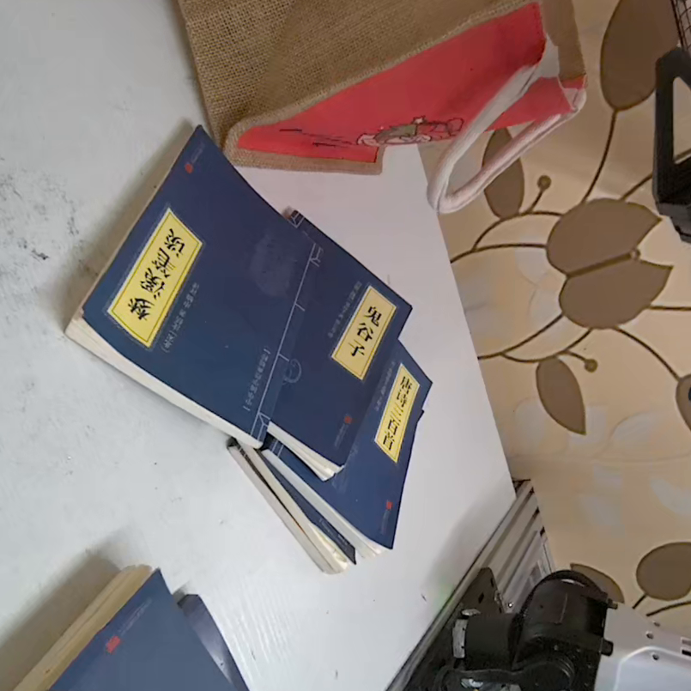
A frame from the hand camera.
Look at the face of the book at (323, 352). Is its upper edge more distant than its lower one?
yes
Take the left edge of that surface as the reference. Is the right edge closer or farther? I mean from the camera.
farther
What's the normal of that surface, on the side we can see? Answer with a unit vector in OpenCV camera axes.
[0.59, -0.45, -0.67]
